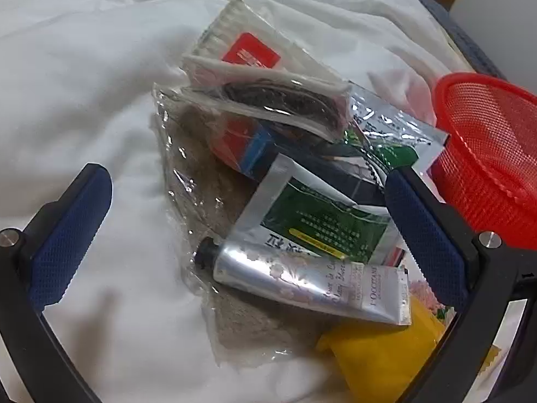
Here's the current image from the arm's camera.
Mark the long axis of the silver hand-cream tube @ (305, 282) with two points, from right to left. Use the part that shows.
(416, 300) and (197, 250)

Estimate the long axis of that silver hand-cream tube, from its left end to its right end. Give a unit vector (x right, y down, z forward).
[0.96, 0.27, -0.09]

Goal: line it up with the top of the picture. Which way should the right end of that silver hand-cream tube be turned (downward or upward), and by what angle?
Turn it 13 degrees up

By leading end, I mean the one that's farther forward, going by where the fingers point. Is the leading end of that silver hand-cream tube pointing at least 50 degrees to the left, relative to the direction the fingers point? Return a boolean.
True

